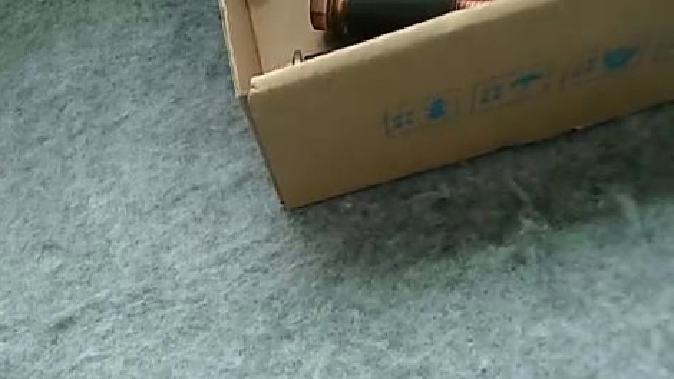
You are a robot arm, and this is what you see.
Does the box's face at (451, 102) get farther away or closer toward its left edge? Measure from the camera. closer
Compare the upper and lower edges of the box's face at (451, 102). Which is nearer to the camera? upper
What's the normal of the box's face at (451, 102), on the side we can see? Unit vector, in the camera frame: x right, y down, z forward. x=0.22, y=0.77, z=-0.60
